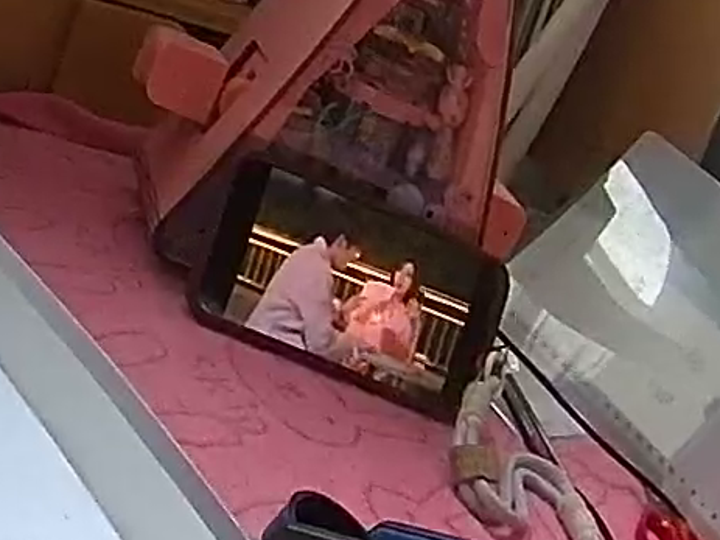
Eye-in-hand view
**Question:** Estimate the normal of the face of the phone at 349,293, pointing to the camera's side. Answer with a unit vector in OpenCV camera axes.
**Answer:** [0.41, 0.02, -0.91]

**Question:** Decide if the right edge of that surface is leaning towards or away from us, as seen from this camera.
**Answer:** away from us

